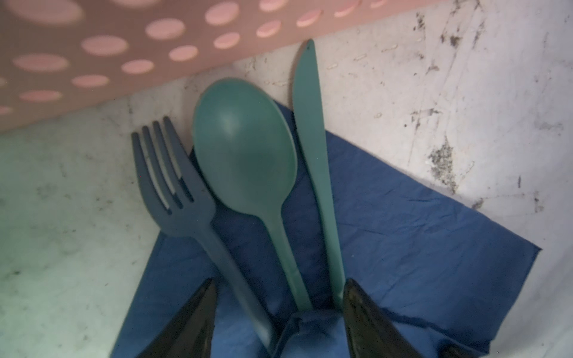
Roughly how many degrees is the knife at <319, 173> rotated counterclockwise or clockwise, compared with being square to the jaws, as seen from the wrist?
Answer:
13 deg counterclockwise
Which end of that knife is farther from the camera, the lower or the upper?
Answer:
lower
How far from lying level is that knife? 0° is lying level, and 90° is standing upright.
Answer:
1 deg
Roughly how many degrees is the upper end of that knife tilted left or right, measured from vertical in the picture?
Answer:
10 deg left
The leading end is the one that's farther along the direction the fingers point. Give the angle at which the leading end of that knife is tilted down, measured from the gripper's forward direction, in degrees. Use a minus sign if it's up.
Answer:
-69
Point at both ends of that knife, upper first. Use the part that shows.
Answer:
<295, 44> and <344, 306>
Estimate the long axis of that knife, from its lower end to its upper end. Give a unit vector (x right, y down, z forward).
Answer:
x=-0.21, y=-0.97, z=-0.12
